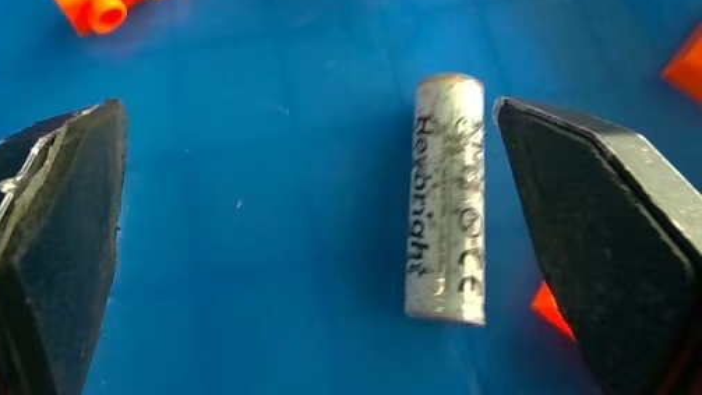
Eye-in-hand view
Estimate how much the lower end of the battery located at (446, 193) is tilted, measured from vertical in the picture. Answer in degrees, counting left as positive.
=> 2
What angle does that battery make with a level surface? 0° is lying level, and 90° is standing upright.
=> 0 degrees
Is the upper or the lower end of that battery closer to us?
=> The lower end
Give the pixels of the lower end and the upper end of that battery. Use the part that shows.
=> (443, 321) and (450, 75)
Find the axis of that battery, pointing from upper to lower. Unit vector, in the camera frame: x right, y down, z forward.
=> x=-0.12, y=0.97, z=-0.21
